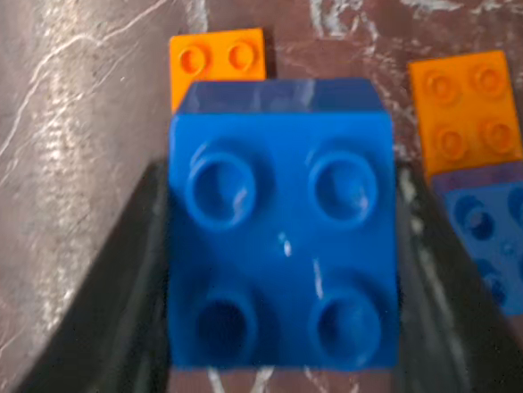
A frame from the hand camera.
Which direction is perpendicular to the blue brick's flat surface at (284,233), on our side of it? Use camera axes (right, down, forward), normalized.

(-0.04, 0.26, -0.96)

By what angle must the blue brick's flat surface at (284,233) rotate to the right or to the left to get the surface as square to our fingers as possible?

Turn it to the right by 1 degree

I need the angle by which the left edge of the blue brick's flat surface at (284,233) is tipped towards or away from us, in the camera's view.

0 degrees

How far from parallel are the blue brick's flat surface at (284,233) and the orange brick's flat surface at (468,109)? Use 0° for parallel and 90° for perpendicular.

3 degrees

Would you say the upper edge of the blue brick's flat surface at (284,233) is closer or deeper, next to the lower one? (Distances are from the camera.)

Closer

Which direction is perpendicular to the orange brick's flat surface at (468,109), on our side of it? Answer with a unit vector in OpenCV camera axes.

(-0.06, 0.22, -0.97)

